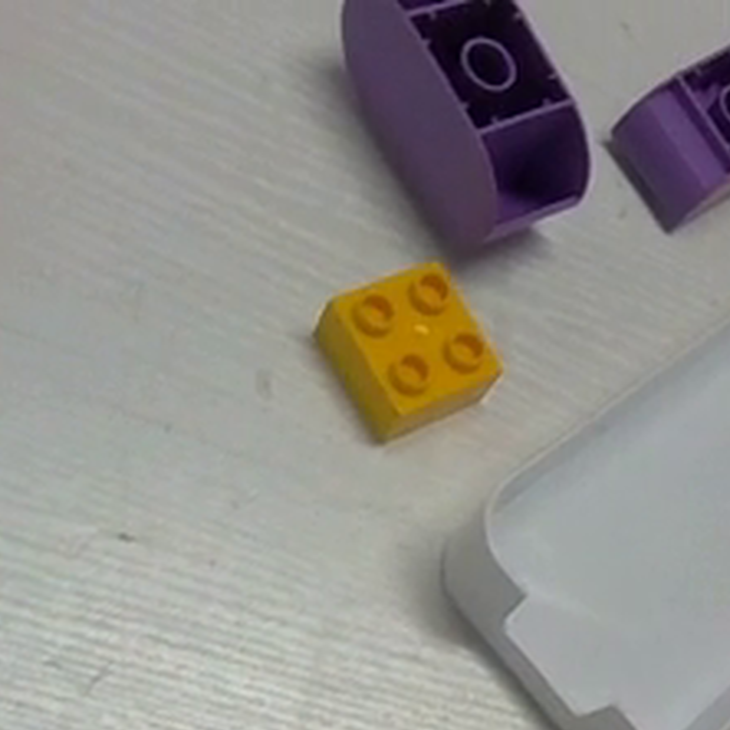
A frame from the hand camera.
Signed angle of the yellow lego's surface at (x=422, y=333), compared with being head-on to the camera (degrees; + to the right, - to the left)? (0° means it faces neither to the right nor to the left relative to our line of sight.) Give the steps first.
Normal (right, down, forward): (0.23, -0.39, -0.89)
Result: 17
